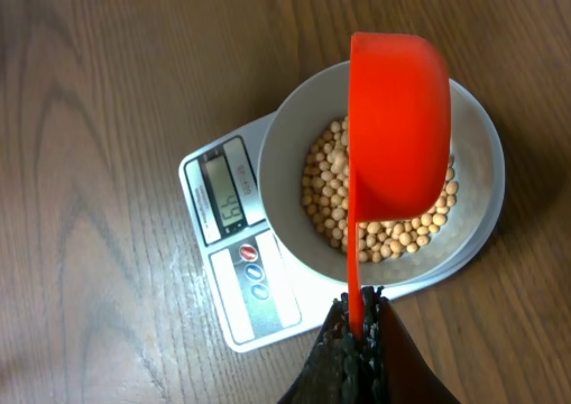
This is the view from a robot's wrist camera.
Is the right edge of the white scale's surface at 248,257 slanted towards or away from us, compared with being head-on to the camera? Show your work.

Normal (right, down, forward): [-0.43, -0.10, -0.90]
Result: towards

